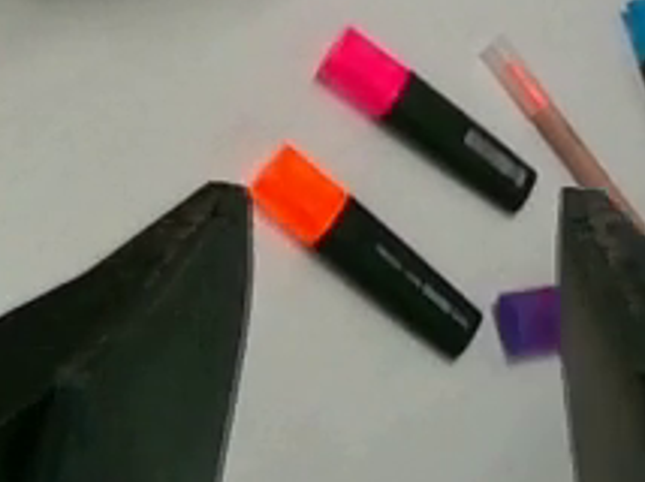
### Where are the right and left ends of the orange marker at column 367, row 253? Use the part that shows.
column 471, row 341 and column 264, row 166

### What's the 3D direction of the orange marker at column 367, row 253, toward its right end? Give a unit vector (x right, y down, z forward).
x=0.76, y=0.64, z=0.16

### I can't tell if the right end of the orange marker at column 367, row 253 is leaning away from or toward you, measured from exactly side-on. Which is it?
Away.

